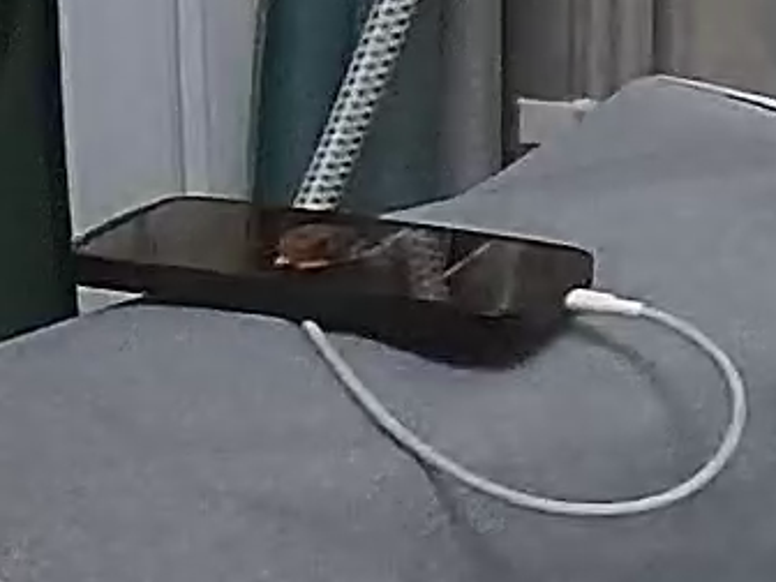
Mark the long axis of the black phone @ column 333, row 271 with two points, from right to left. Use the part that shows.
column 587, row 314 and column 80, row 234
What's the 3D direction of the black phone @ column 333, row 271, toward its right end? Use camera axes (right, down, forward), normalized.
(0.90, 0.17, -0.39)
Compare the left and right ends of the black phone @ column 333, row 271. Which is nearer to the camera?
right
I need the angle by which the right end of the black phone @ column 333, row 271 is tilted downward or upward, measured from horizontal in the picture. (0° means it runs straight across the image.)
down by 9 degrees
